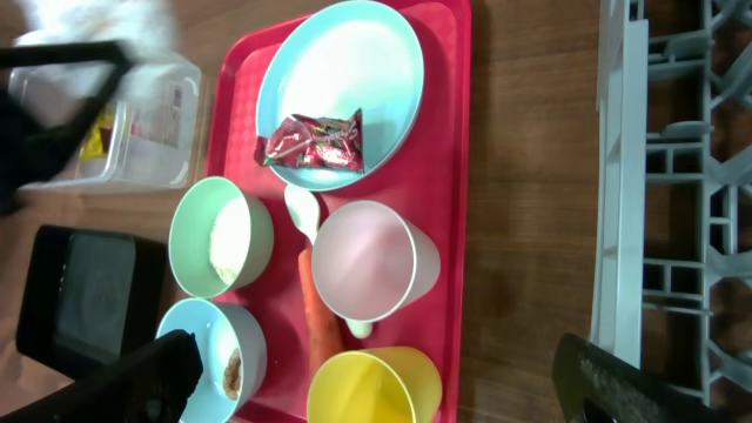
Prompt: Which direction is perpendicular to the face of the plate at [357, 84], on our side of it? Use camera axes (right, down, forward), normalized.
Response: (-0.45, -0.15, -0.88)

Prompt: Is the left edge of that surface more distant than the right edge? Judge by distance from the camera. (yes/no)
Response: Yes.

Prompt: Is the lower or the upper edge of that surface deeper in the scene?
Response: Upper.

